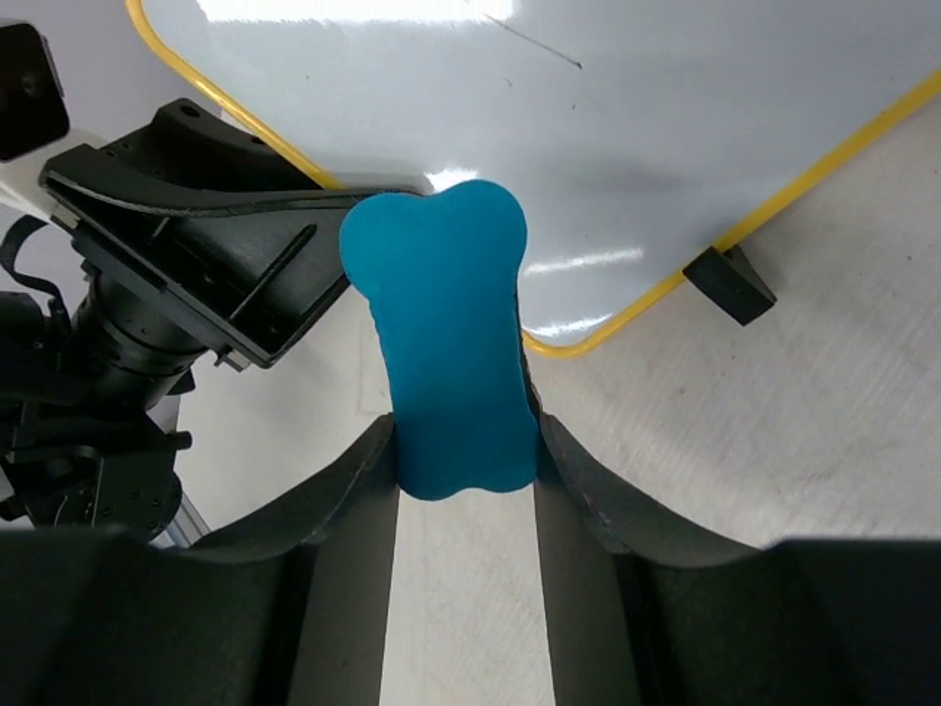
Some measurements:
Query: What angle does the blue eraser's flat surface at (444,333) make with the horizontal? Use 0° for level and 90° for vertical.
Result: 42 degrees.
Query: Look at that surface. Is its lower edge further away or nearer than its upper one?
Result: Further away.
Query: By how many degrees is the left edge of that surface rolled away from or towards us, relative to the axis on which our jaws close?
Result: Towards us by 2 degrees.
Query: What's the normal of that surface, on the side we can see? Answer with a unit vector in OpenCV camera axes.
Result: x=0.02, y=0.21, z=-0.98
